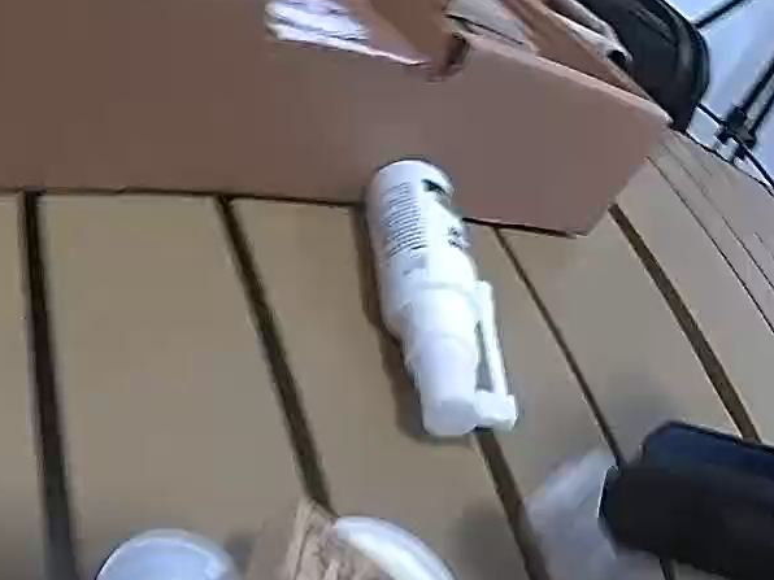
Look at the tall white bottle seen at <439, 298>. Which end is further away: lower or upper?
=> Upper.
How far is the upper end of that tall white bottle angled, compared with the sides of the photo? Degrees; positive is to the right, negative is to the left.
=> -15
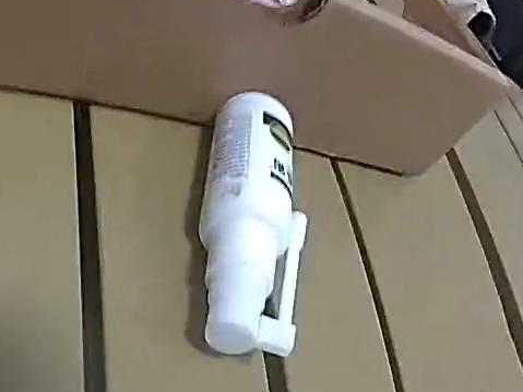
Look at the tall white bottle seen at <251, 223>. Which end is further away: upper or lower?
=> Upper.
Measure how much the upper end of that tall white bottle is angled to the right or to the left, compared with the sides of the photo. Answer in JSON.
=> {"direction": "none", "degrees": 0}
